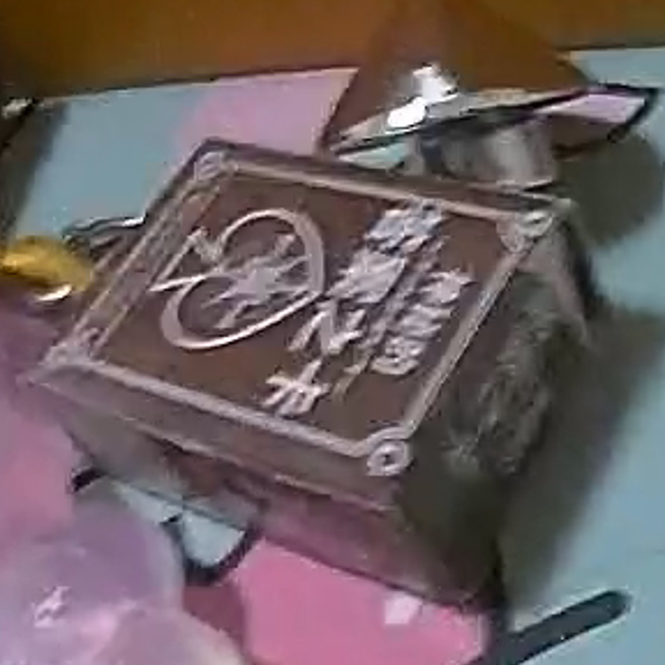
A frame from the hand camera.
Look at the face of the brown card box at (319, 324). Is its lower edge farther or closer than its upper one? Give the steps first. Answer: Normal (right, down, forward): [-0.38, -0.62, -0.69]
Result: Closer.
